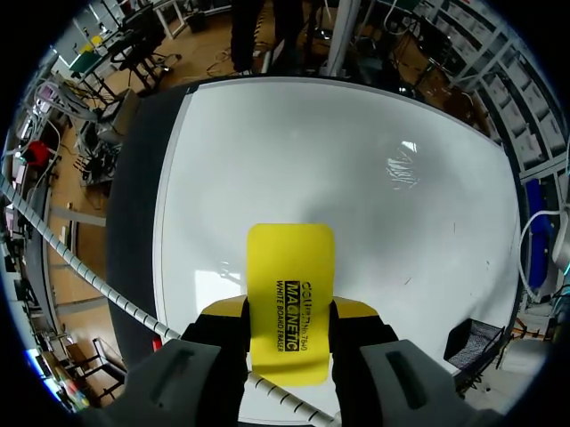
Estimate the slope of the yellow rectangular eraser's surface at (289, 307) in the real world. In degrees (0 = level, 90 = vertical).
3°

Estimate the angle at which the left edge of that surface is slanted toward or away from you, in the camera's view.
toward by 3°

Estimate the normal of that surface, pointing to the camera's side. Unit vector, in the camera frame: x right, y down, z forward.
[0.02, -0.20, -0.98]

